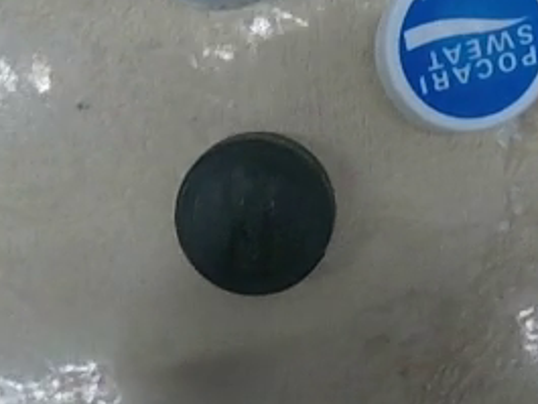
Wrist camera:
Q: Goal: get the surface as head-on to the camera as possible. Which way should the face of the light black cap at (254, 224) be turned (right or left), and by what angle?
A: Turn it 7 deg right.
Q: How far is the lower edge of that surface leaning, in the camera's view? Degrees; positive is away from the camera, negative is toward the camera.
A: 4
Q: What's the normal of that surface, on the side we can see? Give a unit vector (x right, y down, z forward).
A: x=-0.10, y=0.05, z=-0.99
